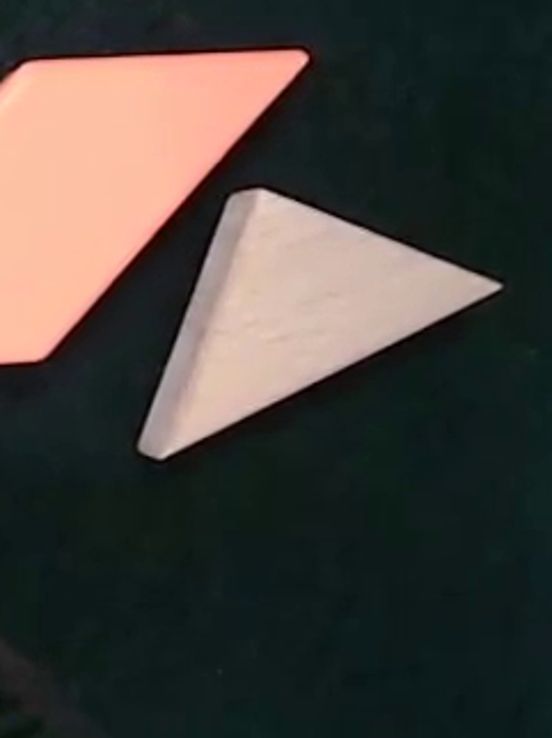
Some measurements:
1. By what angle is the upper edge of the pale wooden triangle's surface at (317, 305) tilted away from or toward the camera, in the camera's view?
3 degrees toward
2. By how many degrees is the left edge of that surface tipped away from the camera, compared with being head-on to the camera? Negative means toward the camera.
-29
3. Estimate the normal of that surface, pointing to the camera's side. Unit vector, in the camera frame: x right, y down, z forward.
[0.45, 0.10, -0.89]
